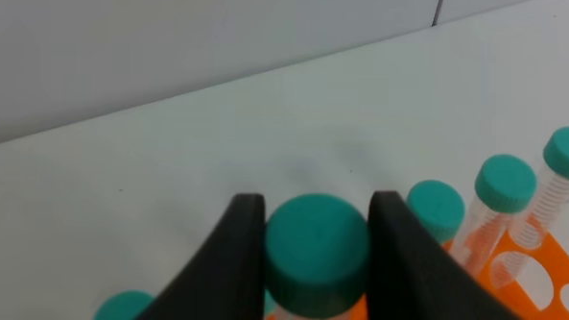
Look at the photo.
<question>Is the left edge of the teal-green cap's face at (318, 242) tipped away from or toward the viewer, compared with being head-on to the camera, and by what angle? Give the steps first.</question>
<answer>Normal (right, down, forward): x=0.01, y=-0.73, z=-0.68
Result: toward by 3 deg</answer>
